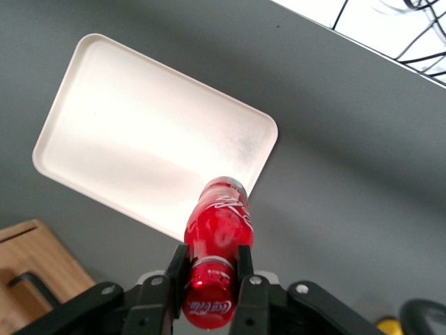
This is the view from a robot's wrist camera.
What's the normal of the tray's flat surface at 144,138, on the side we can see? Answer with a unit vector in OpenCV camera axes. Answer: [-0.03, 0.08, -1.00]
